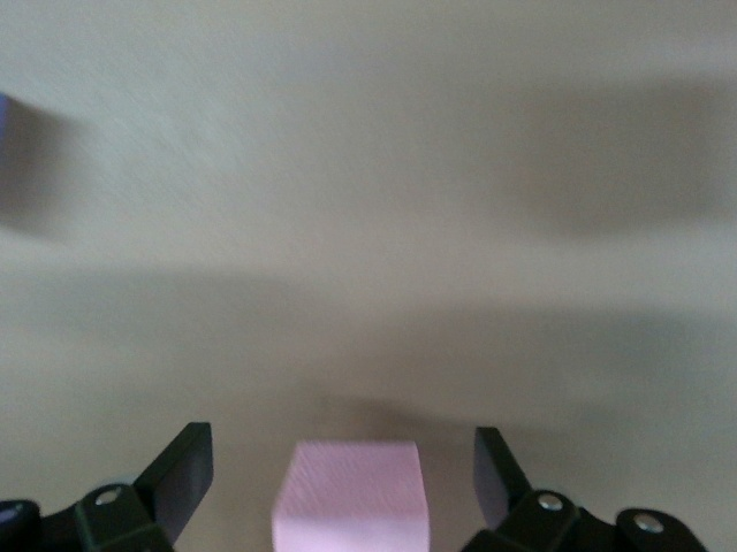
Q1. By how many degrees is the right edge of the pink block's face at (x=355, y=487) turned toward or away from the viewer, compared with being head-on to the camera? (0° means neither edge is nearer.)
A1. 2° toward the viewer.

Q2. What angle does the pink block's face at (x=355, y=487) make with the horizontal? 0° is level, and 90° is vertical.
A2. 86°.

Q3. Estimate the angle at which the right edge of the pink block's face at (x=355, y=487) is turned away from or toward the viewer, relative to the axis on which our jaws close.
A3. 1° away from the viewer.

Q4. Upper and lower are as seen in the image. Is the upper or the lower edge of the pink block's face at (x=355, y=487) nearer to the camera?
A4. The lower edge.

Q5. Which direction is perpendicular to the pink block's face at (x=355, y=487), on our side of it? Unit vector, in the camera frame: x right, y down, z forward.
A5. [-0.01, -0.98, -0.19]

